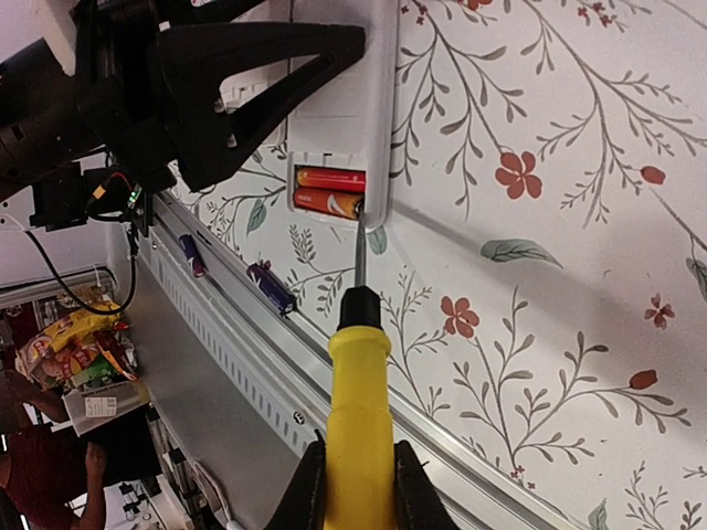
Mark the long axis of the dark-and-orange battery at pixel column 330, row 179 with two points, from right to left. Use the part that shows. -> column 365, row 183 and column 295, row 175
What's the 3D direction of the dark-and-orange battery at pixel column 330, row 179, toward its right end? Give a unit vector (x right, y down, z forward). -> (0.78, 0.23, -0.58)
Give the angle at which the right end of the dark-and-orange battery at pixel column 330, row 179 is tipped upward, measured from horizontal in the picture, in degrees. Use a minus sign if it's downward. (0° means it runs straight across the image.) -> -7
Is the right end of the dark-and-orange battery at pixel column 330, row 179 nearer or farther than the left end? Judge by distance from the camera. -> nearer
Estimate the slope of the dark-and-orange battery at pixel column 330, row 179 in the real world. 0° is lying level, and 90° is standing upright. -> 4 degrees
